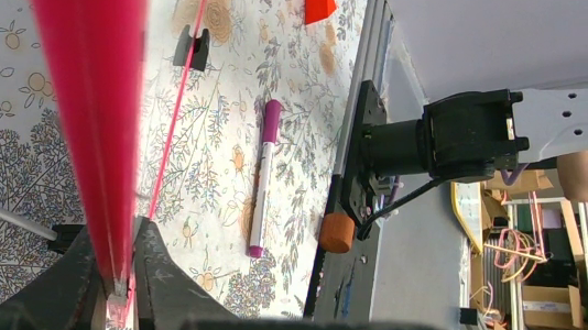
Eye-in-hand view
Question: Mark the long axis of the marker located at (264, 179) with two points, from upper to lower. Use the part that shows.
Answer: (274, 100) and (253, 257)

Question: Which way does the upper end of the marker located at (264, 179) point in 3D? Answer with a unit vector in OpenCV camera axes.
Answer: [0.09, -0.91, 0.42]

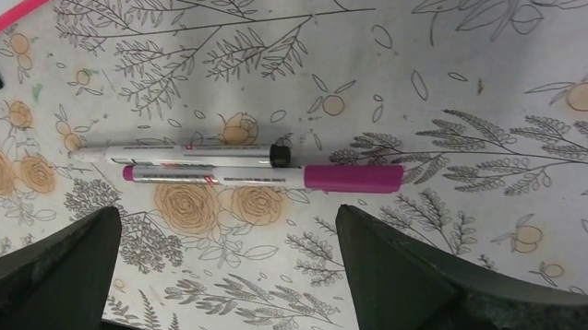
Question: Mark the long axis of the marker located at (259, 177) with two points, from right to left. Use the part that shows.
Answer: (402, 180) and (123, 174)

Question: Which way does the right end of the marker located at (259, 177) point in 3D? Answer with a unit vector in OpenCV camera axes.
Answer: [0.98, 0.01, -0.22]

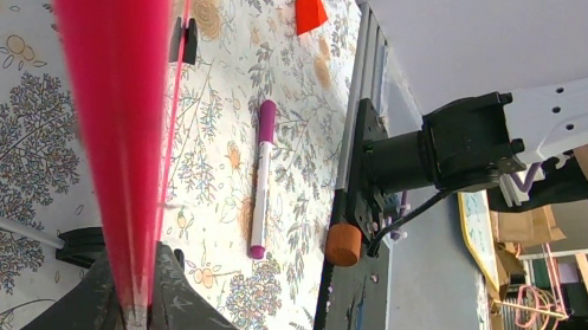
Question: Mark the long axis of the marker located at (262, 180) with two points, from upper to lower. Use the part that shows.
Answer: (269, 101) and (256, 258)

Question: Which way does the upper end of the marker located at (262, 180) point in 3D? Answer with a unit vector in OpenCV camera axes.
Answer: [0.03, -0.84, 0.54]

